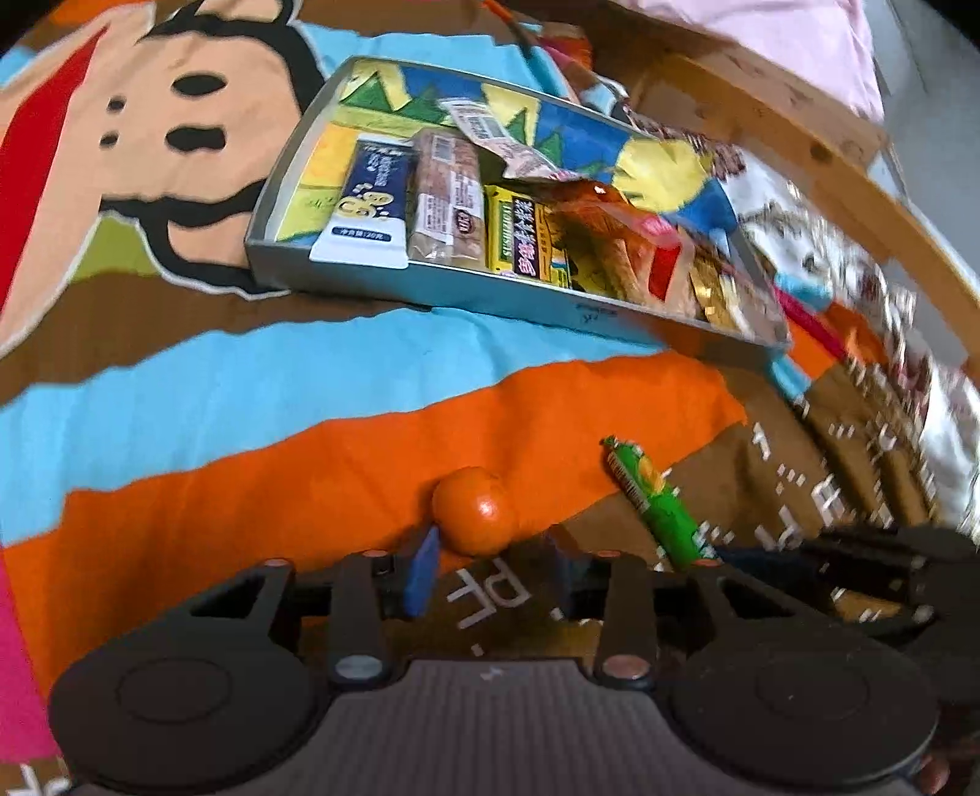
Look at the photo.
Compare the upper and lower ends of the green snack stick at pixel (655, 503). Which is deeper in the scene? upper
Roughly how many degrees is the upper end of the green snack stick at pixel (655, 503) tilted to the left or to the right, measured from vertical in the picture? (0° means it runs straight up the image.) left by 34 degrees
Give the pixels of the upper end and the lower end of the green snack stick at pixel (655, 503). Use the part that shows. (608, 435) and (699, 571)
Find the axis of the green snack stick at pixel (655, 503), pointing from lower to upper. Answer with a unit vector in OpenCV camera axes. [-0.44, -0.72, 0.53]
